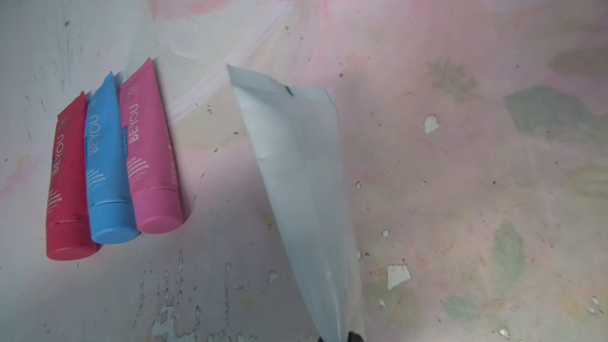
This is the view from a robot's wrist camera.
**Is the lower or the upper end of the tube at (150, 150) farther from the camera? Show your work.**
Ends: upper (135, 55); lower (162, 233)
Axis, lower to upper (right, down, forward): x=-0.33, y=-0.82, z=0.47
Result: Upper

